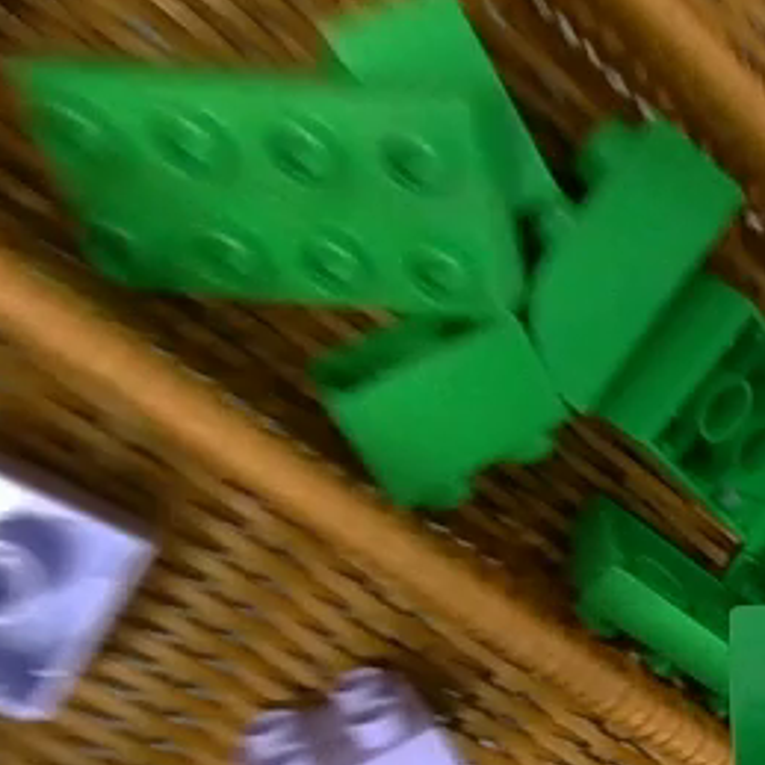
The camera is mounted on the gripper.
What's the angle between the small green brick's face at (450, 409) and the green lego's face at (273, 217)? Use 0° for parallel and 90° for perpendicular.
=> 25 deg
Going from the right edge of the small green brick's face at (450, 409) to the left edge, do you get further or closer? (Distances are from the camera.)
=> closer
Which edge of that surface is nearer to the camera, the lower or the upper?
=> upper
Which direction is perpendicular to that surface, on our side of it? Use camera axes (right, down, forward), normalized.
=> (0.14, 0.13, -0.98)
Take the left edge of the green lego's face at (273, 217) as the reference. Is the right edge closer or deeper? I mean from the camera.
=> closer
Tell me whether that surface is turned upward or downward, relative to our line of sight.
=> down
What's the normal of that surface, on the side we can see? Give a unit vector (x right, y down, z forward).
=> (-0.23, 0.35, -0.91)
